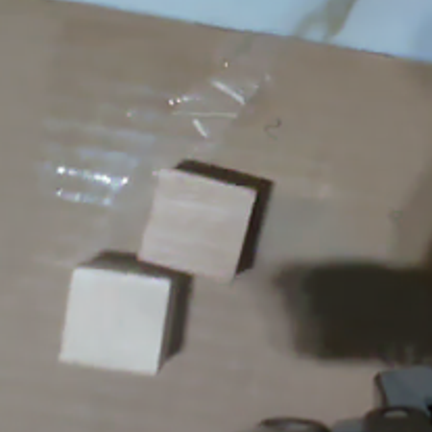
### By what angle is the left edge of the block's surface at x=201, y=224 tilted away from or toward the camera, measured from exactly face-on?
away from the camera by 5°

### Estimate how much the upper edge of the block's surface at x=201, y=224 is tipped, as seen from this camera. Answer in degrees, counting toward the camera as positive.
1

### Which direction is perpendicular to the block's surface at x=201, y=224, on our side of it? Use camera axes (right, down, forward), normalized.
x=-0.07, y=0.01, z=-1.00

